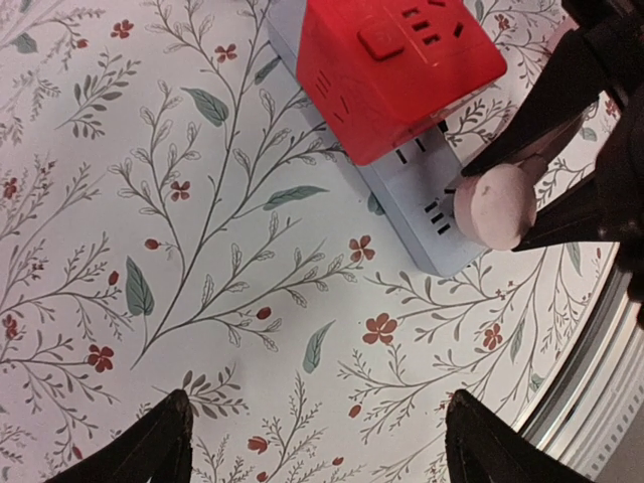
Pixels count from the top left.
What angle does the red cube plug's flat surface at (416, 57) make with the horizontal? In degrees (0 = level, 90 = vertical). 1 deg
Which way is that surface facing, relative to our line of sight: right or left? right
